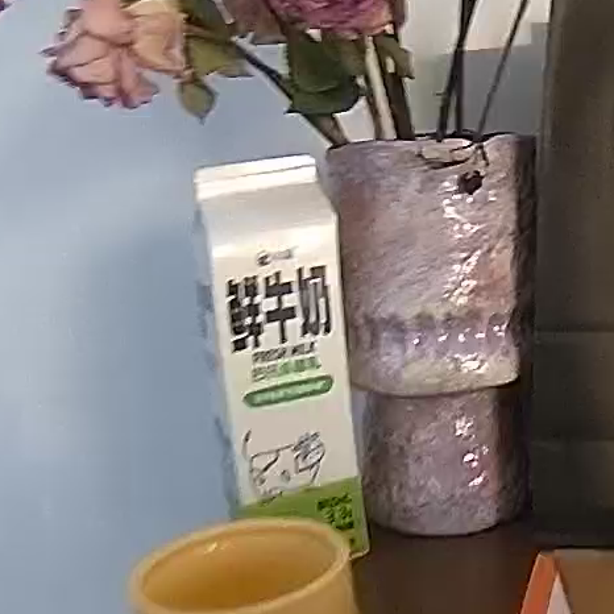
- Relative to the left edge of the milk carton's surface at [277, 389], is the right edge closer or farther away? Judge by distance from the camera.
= farther away
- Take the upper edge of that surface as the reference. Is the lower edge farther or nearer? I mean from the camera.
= farther
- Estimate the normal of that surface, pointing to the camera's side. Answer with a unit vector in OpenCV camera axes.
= x=0.25, y=0.11, z=-0.96
